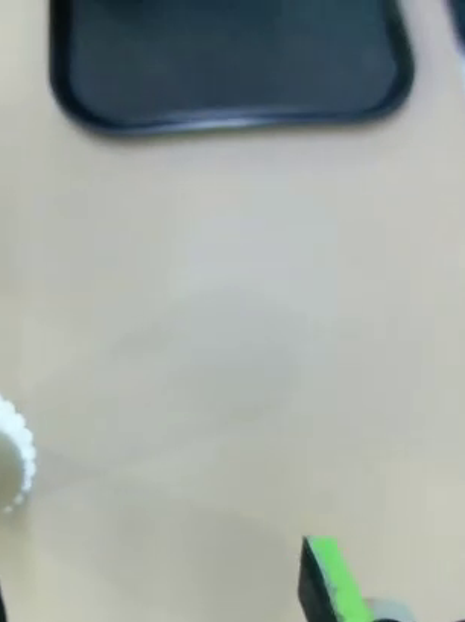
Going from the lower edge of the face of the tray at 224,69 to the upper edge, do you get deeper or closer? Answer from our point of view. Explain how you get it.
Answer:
Normal (right, down, forward): (0.00, -0.08, -1.00)
Result: deeper
